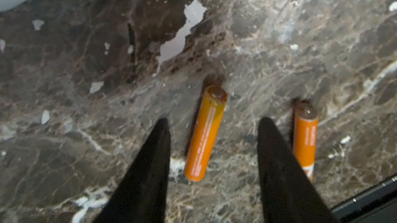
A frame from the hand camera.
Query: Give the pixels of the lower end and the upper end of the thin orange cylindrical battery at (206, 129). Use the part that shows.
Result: (191, 180) and (218, 85)
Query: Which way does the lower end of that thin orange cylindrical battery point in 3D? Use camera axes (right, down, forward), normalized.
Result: (-0.23, 0.74, 0.63)
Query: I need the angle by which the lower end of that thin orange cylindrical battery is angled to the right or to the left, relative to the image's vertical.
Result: 16° left
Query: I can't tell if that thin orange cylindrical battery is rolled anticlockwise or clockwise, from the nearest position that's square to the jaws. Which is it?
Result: Clockwise
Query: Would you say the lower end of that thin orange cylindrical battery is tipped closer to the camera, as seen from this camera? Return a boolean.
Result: False
